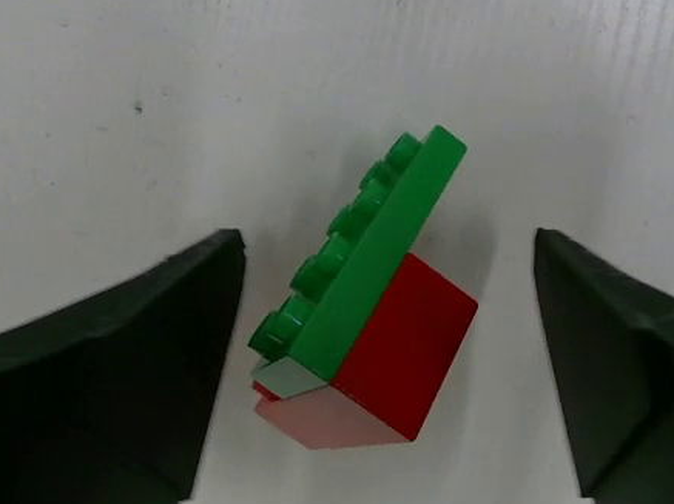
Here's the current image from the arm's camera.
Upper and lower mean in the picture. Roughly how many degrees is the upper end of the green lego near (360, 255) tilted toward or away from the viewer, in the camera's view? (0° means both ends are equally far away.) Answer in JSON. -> {"direction": "away", "degrees": 22}
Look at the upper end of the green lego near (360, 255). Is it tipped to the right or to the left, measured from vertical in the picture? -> Right
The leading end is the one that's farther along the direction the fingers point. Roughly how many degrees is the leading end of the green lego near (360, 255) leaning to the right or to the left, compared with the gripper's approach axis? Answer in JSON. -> {"direction": "right", "degrees": 28}
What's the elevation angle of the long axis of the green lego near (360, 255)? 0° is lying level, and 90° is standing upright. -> 39°
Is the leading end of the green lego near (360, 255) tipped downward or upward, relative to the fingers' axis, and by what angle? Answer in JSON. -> {"direction": "up", "degrees": 5}
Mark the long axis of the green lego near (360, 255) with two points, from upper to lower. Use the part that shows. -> (442, 127) and (273, 391)
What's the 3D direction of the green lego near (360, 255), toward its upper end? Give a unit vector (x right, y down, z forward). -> x=0.52, y=-0.79, z=0.34
